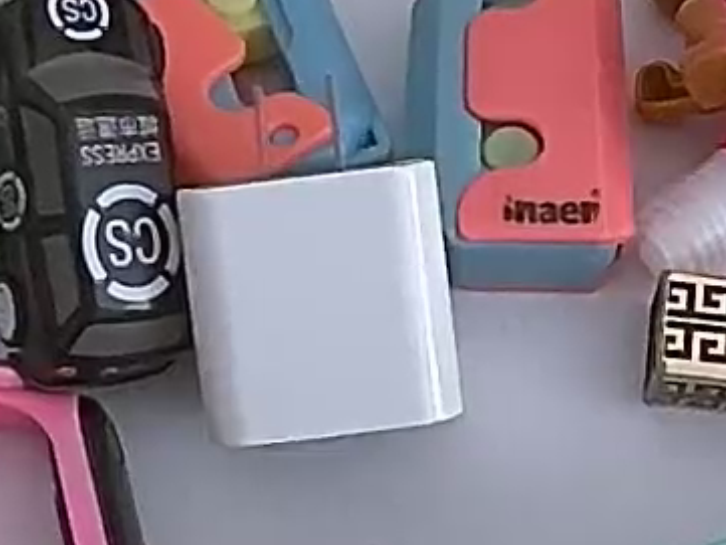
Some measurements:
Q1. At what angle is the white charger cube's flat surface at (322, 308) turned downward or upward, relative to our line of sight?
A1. 7° downward

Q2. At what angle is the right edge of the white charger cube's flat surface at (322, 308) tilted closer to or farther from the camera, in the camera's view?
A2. 1° farther from the camera

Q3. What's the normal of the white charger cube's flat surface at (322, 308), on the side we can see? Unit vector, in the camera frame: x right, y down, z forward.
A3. [0.04, 0.09, -1.00]

